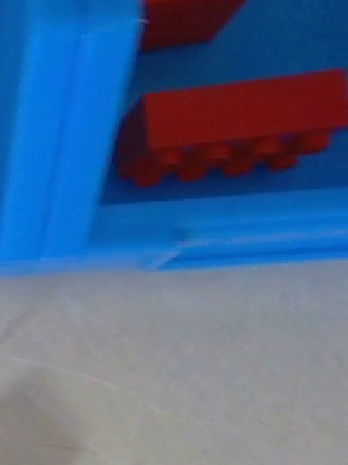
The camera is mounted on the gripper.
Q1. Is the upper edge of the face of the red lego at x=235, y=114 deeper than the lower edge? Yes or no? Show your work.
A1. Normal (right, down, forward): x=0.37, y=-0.21, z=-0.91
Result: Yes.

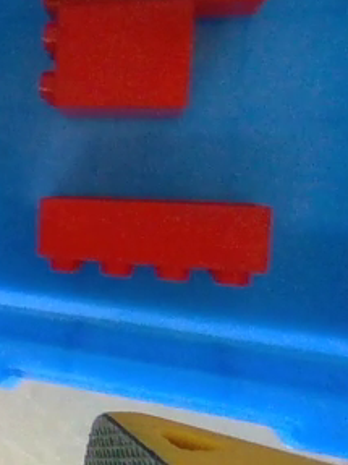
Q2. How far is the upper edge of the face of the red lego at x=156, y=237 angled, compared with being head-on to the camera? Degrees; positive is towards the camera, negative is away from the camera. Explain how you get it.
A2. Normal (right, down, forward): x=0.04, y=0.07, z=-1.00
Result: 5

